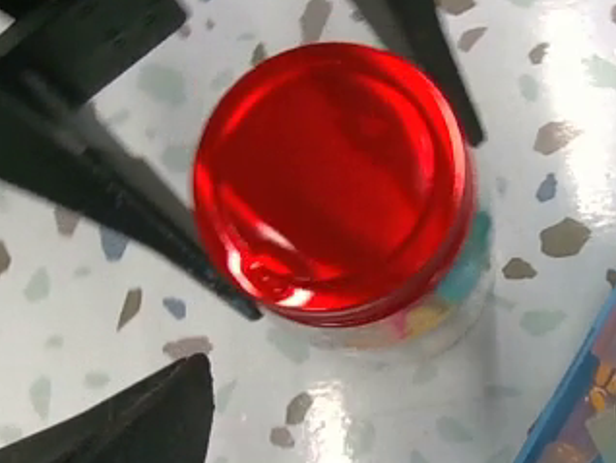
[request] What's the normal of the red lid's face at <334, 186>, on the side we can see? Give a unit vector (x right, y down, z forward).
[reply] (-0.27, -0.24, -0.93)
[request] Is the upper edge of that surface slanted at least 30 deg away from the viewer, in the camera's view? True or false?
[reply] False.
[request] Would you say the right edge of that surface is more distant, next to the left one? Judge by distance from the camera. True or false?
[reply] False.
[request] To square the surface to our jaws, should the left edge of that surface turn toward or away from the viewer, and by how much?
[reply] Turn it 7 deg toward the viewer.
